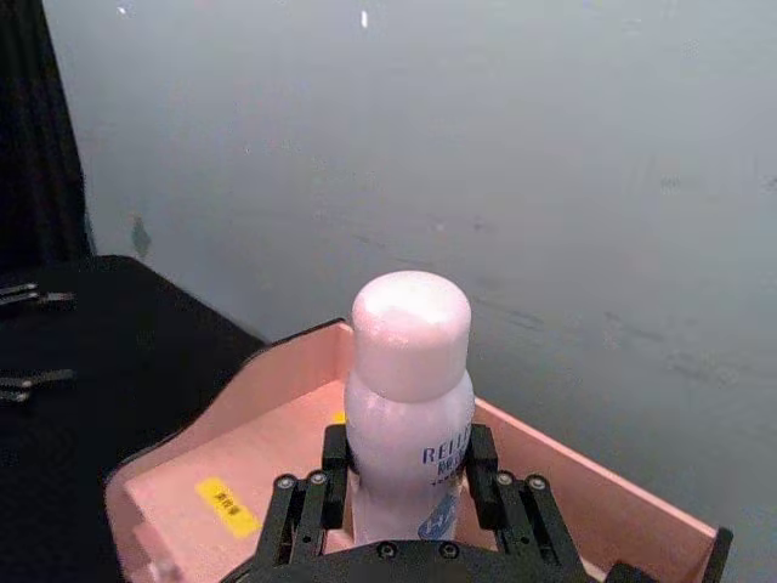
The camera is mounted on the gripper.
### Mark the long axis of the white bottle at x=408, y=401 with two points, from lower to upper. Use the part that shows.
x=405, y=547 and x=410, y=271

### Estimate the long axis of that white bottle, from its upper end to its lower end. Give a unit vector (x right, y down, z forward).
(0.00, 0.93, 0.36)

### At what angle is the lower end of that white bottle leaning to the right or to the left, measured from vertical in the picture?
1 degree to the left

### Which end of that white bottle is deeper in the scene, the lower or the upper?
the lower end

